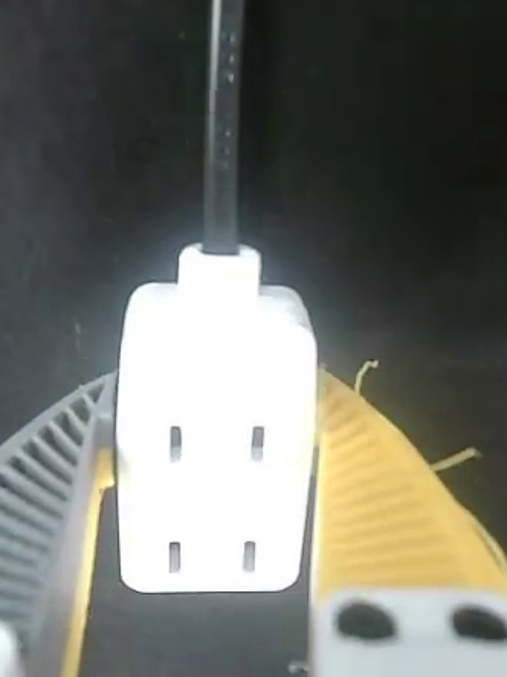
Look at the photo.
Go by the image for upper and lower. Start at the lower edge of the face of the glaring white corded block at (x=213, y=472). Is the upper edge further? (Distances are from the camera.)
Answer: No
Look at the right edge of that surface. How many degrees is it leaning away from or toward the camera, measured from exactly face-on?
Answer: Away from the camera by 1 degree
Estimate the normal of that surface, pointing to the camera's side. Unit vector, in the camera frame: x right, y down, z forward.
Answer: [0.07, 0.41, -0.91]
